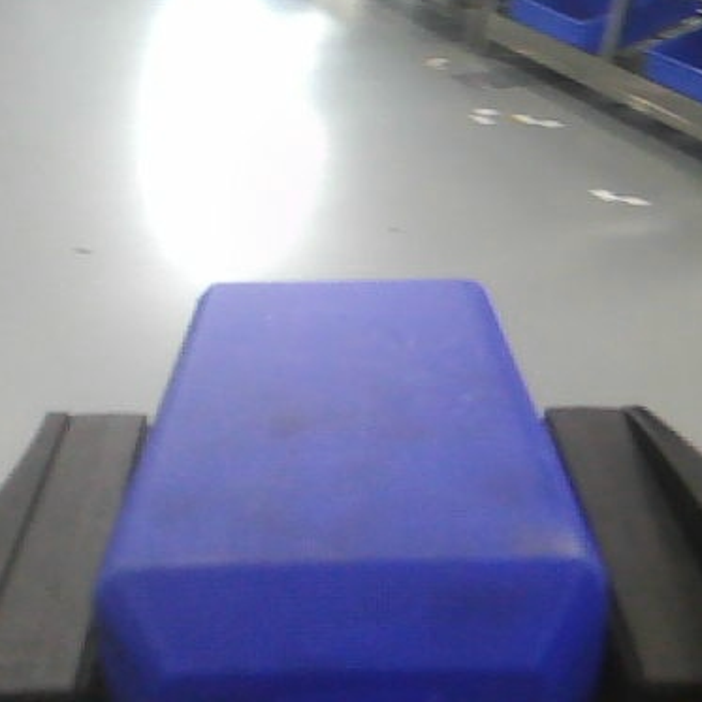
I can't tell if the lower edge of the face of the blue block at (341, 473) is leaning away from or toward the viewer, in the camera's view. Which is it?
toward
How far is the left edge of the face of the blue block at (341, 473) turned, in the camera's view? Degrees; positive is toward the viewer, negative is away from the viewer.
-1
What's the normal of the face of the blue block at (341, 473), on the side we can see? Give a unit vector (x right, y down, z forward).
[0.00, -0.84, -0.54]
